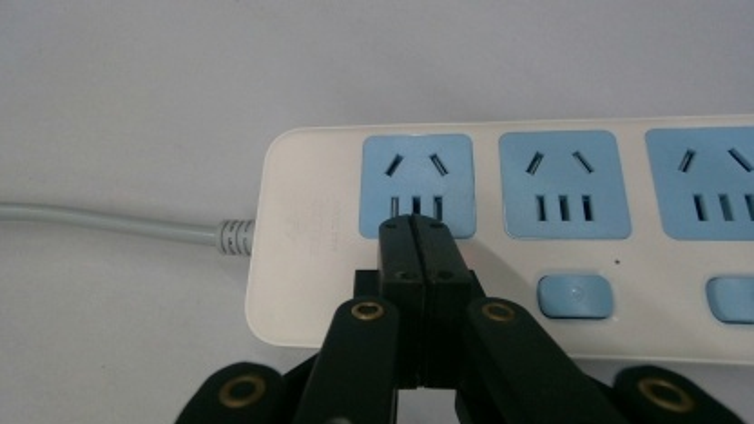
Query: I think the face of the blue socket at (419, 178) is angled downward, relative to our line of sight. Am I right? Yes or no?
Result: No
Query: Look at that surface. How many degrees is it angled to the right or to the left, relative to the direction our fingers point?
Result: 9° left
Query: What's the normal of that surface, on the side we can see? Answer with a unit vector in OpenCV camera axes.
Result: x=-0.10, y=-0.32, z=-0.94
